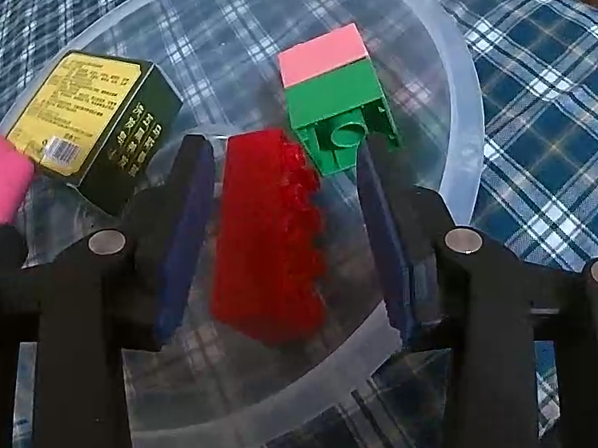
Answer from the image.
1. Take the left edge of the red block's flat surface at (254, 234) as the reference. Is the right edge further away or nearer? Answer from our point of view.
nearer
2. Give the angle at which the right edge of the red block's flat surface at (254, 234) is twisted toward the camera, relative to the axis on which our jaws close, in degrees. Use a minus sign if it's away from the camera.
19
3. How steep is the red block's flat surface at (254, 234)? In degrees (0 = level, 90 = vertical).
3 degrees
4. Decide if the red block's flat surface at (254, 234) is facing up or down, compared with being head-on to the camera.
up
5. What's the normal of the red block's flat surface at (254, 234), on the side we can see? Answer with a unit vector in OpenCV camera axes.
[-0.31, -0.40, -0.86]
